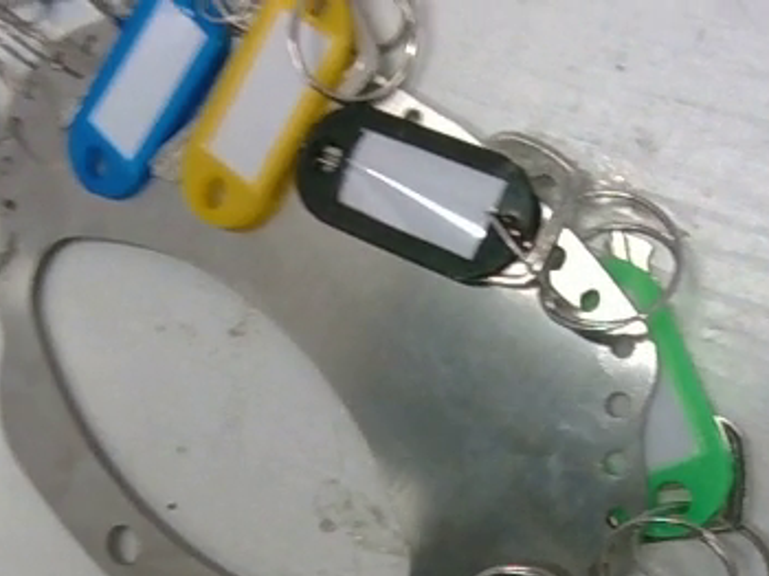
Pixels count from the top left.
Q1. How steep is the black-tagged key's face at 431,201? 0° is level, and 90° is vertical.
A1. 1 deg.

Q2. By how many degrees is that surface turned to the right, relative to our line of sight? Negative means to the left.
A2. -22

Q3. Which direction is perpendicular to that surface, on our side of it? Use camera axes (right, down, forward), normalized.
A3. (-0.40, -0.12, -0.91)

